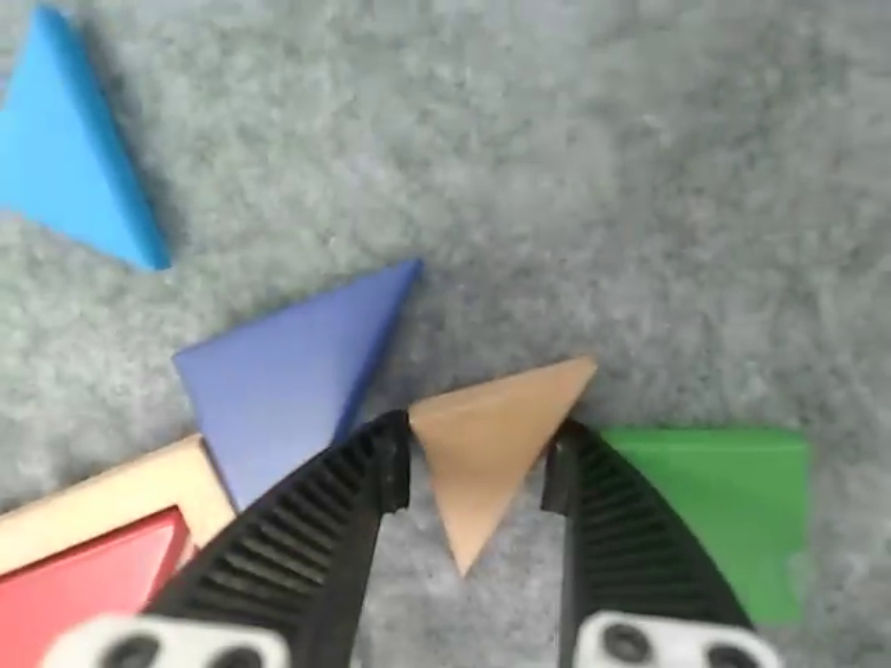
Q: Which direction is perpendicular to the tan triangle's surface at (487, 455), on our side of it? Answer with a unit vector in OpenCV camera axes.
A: [-0.01, 0.23, -0.97]
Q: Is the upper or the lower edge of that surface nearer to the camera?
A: upper
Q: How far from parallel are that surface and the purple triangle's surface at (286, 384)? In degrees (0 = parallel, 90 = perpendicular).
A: 4°
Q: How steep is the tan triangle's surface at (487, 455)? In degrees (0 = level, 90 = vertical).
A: 5°
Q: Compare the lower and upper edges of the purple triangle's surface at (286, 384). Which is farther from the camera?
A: lower
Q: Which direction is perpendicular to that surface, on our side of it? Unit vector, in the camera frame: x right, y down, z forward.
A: [-0.05, 0.18, -0.98]
